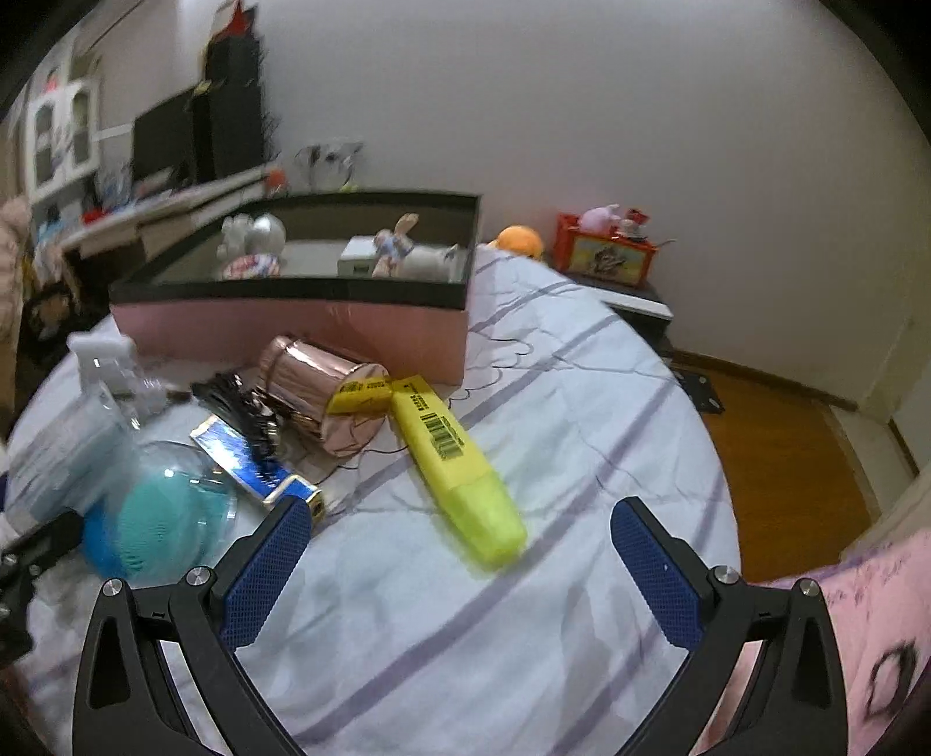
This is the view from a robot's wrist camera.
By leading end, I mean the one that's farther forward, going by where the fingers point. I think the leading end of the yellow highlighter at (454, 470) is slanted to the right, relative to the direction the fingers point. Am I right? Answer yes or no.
No
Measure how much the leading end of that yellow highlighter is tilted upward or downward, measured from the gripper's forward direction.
29 degrees up
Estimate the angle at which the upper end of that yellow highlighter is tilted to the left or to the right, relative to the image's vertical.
32 degrees left
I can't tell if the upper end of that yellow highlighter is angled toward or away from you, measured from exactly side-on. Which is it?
Away
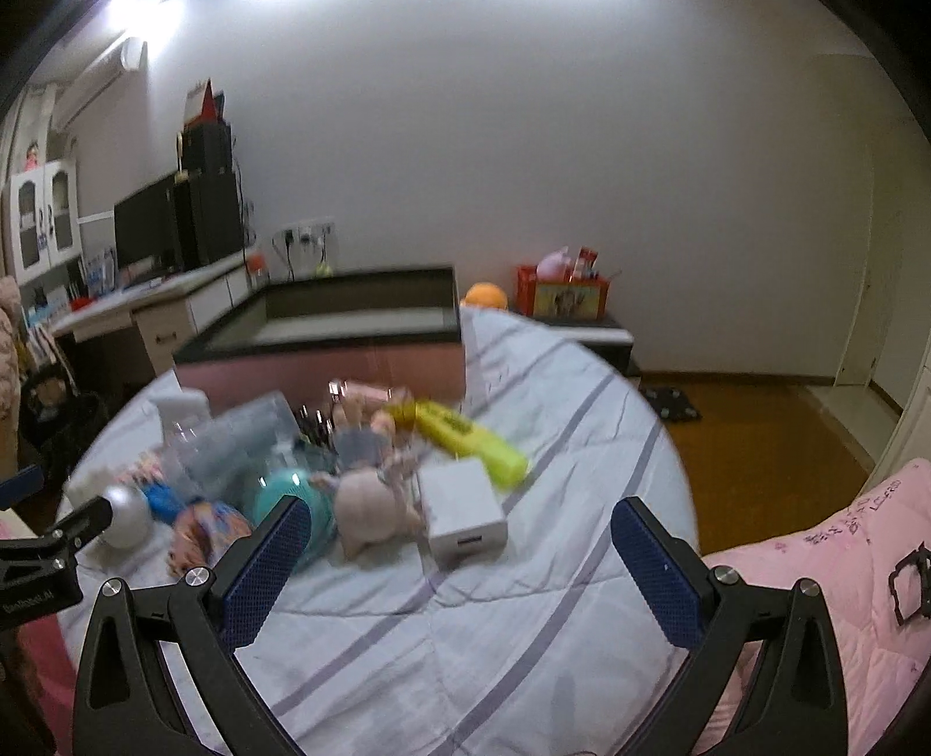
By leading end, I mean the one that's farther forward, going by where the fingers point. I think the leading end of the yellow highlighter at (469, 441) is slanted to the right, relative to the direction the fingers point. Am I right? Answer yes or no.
No
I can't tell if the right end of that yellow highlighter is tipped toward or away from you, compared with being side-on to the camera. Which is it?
Toward
